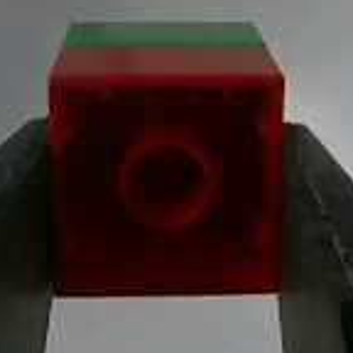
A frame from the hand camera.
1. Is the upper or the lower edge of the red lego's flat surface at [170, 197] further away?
the lower edge
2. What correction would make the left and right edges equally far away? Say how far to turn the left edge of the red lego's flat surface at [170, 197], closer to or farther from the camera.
turn it farther from the camera by 1 degree
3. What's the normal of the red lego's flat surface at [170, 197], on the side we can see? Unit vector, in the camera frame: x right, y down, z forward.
x=0.03, y=0.28, z=-0.96
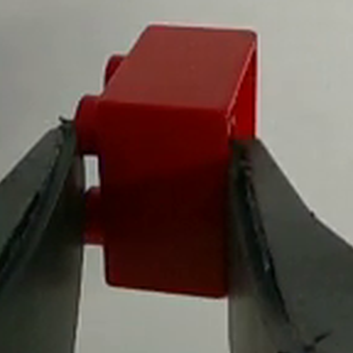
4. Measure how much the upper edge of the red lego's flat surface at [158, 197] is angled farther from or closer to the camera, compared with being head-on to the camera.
closer to the camera by 32 degrees
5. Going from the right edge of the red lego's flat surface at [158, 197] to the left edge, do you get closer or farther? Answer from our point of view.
farther
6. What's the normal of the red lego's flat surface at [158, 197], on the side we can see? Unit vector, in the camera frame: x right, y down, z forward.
x=-0.18, y=0.50, z=-0.85
